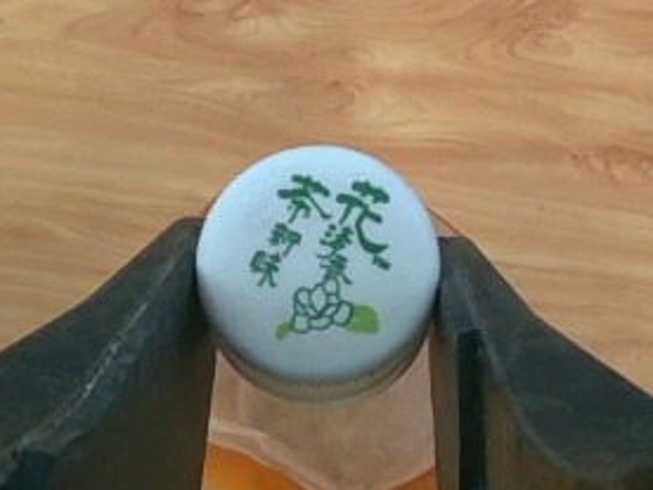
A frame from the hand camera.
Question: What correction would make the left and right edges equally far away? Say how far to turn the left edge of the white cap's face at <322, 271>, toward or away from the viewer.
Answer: Turn it 2 degrees toward the viewer

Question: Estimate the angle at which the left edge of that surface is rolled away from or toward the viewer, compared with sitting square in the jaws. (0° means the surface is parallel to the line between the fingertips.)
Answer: 1 degree toward

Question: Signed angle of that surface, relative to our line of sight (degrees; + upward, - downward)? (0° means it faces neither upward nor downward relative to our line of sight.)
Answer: 14

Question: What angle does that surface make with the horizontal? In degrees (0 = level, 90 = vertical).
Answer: 3 degrees

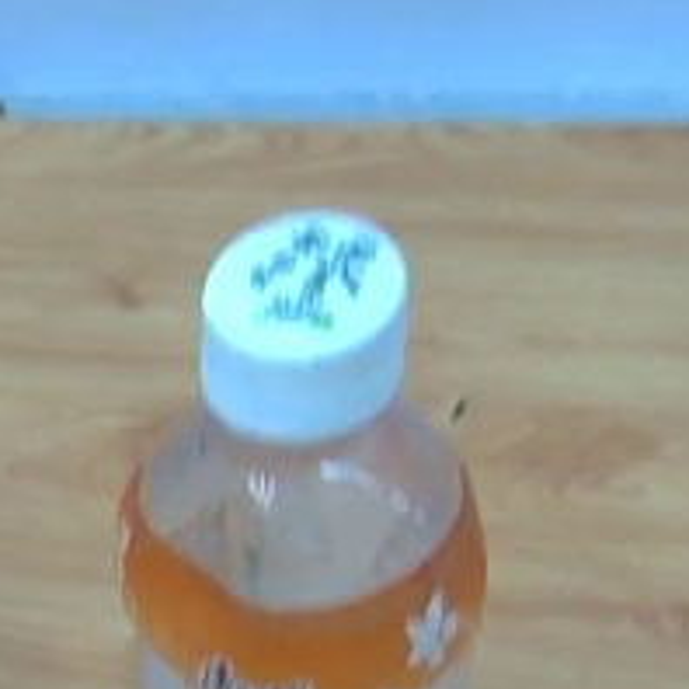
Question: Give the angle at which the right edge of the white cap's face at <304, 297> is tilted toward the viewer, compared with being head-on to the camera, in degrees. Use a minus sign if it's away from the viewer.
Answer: 1

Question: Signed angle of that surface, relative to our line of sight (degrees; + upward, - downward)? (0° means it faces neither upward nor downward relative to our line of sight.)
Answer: 36

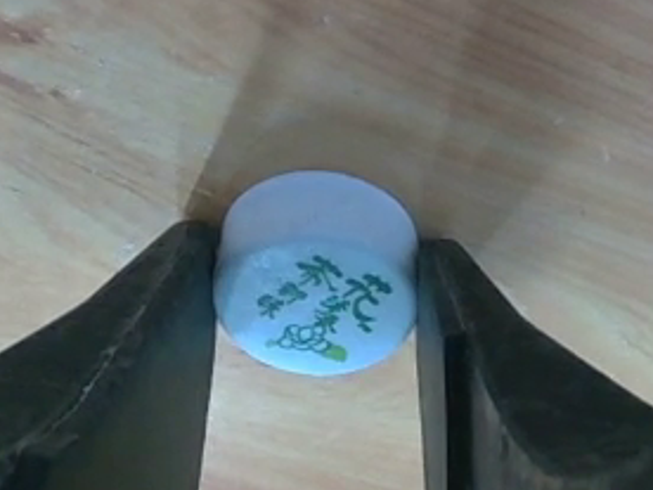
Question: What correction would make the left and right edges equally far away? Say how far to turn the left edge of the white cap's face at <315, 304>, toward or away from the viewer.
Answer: 0 degrees

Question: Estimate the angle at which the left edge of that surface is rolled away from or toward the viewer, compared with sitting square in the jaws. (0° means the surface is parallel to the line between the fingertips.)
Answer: 3 degrees toward

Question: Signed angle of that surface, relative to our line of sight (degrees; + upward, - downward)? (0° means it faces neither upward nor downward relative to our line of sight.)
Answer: -42

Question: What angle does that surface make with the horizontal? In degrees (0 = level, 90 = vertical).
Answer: 7 degrees

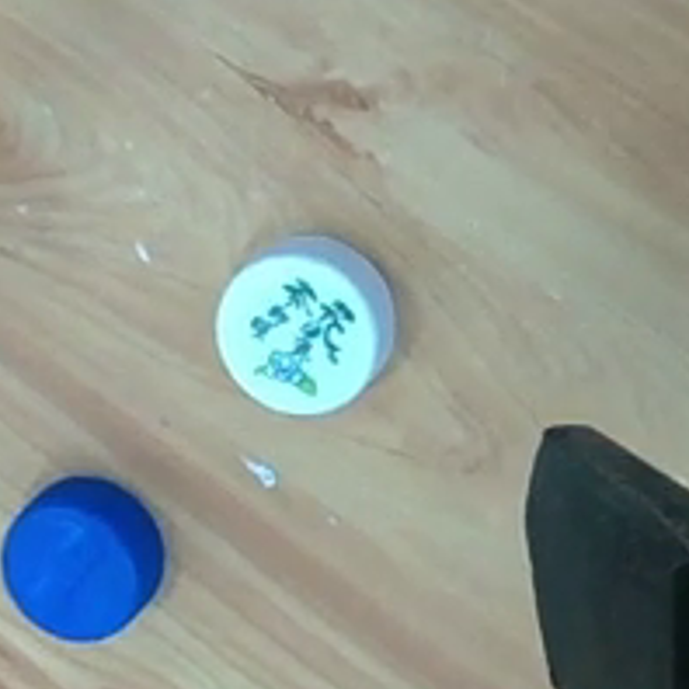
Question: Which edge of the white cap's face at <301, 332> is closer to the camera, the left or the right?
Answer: Right

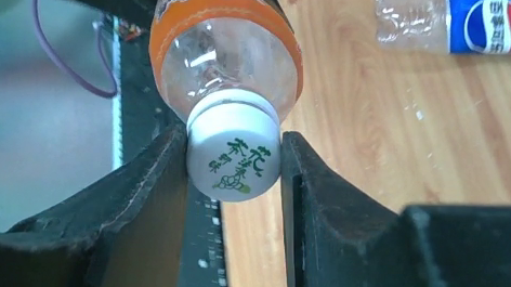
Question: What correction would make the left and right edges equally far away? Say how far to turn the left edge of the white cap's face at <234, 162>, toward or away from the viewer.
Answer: Turn it 4 degrees toward the viewer

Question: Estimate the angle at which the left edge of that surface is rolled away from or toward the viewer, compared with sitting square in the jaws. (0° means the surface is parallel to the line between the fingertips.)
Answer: 1 degree away

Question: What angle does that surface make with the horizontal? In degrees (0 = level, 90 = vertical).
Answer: 46 degrees

